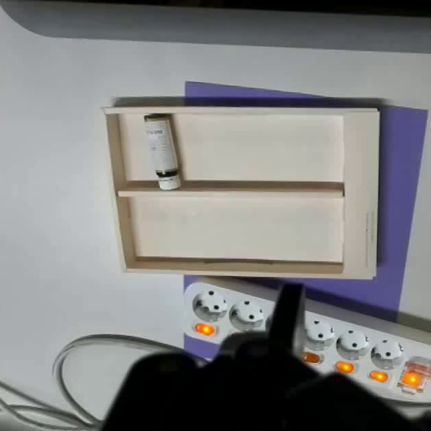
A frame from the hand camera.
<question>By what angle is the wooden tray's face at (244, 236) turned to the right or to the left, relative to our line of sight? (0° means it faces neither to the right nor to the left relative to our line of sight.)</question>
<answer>13 degrees left</answer>
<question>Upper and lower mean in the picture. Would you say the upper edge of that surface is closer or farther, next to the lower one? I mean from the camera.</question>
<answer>closer</answer>
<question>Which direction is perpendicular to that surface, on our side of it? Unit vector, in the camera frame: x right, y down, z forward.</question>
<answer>x=-0.26, y=0.33, z=-0.91</answer>
